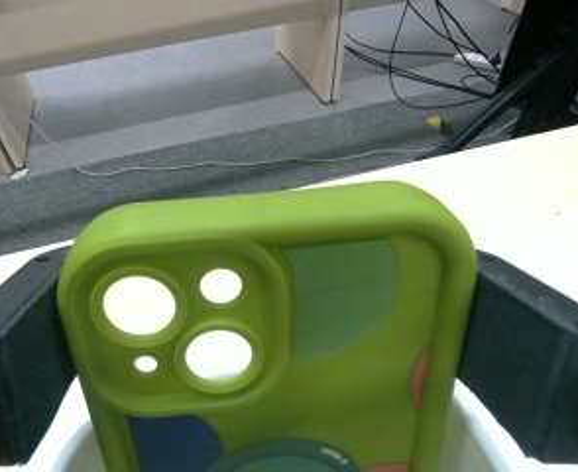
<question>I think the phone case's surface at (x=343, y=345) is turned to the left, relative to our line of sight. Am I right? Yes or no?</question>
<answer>no</answer>
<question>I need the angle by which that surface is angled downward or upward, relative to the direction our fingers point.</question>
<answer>5 deg down</answer>
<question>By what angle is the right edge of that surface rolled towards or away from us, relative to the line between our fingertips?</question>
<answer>6 deg away</answer>
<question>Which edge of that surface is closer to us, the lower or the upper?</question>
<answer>upper</answer>
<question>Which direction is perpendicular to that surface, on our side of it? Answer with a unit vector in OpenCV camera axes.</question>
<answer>(0.23, 0.39, -0.89)</answer>
